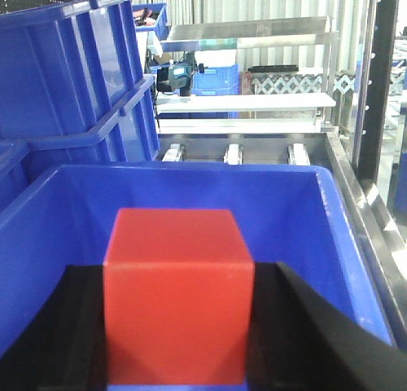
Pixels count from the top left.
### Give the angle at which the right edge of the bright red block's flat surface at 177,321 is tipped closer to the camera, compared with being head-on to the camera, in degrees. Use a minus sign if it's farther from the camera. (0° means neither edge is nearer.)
-8

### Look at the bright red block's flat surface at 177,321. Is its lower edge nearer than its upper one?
No.

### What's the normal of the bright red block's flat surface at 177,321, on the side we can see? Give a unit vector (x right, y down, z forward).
x=0.16, y=0.35, z=-0.92

